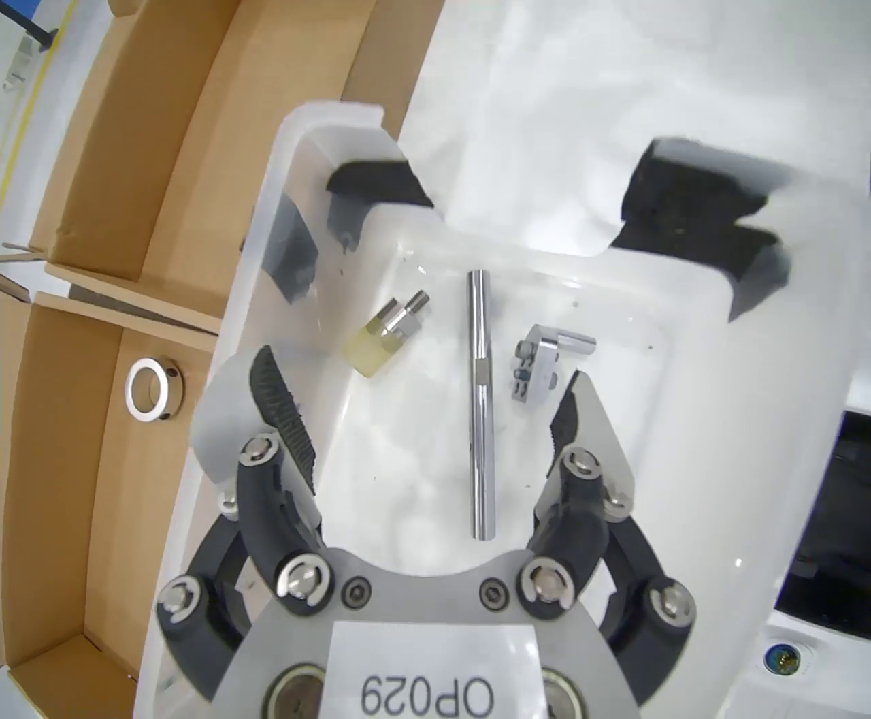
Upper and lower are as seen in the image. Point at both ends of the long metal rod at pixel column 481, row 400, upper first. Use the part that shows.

column 478, row 269 and column 483, row 540

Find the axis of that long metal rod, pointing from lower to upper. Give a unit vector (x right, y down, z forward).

(-0.01, -1.00, 0.06)

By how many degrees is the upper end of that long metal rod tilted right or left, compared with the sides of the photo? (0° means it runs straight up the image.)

1 degree left

